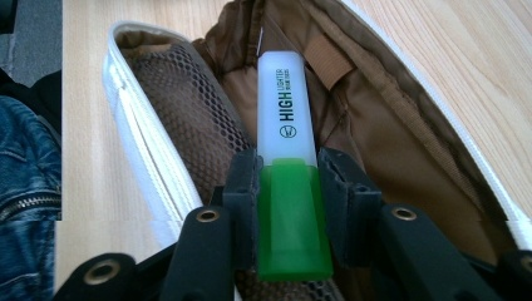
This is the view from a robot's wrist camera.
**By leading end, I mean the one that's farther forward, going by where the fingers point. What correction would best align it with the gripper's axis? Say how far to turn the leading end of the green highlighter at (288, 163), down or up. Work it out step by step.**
Ends: upper (280, 50); lower (296, 280)
Axis, lower to upper (right, down, forward): [-0.02, -0.84, 0.54]
Fingers: [-0.01, -0.31, 0.95]
Result: turn it down by 39°

